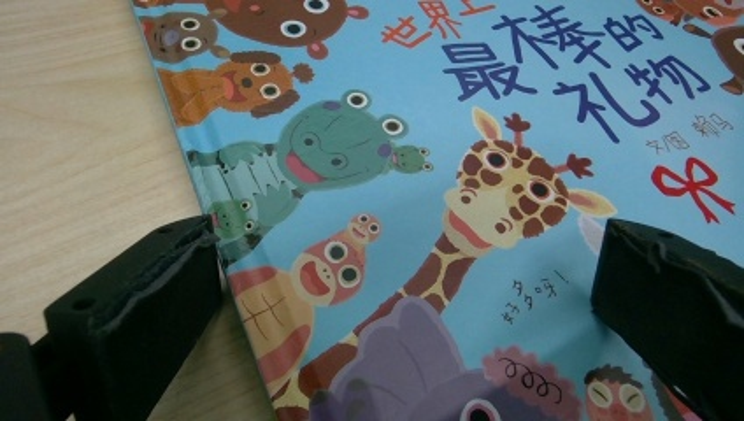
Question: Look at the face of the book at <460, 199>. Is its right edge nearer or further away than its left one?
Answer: further away

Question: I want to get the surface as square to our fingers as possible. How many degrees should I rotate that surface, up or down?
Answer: turn it 44° down

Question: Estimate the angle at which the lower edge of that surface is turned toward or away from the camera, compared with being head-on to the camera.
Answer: 30° toward the camera

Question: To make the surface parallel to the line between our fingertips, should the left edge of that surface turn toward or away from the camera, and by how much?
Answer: turn it 6° away from the camera

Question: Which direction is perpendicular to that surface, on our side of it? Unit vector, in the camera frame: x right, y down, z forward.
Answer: [0.10, -0.45, -0.89]

